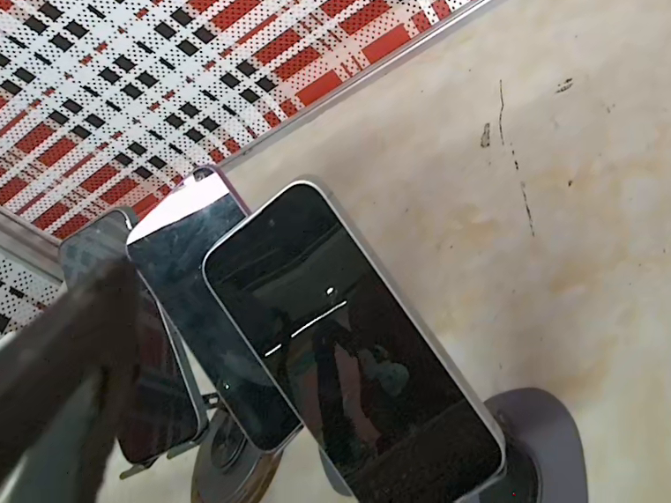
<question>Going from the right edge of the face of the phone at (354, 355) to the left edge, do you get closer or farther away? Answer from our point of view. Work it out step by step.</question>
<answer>Normal (right, down, forward): x=-0.25, y=0.42, z=-0.87
Result: farther away</answer>
